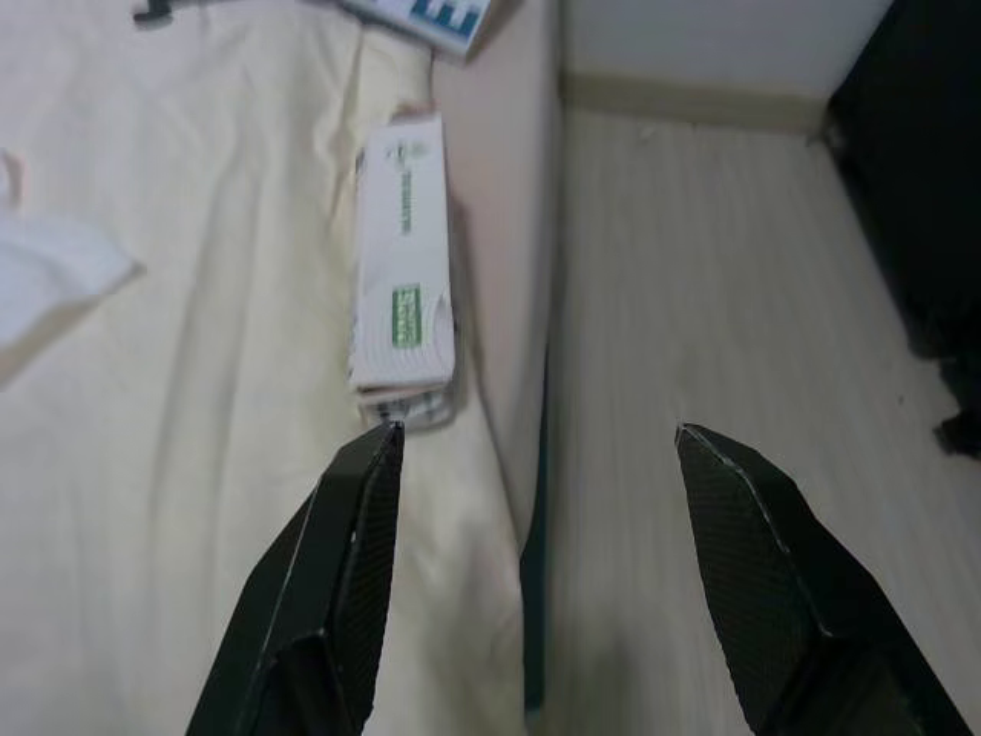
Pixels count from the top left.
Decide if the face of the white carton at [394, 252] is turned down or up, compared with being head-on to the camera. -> Up.
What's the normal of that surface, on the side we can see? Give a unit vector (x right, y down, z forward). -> (0.14, -0.49, -0.86)
